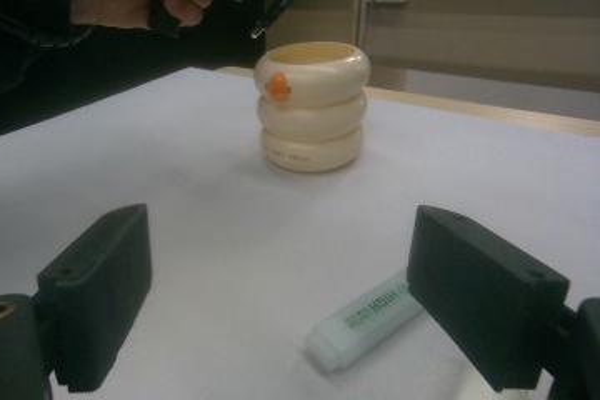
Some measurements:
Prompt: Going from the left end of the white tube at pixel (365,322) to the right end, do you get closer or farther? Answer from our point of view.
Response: farther

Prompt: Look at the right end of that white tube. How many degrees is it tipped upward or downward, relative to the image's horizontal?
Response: upward by 35°

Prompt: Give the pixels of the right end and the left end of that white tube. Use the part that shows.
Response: (417,286) and (314,358)

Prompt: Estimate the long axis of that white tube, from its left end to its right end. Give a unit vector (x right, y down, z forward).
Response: [0.78, -0.38, 0.49]

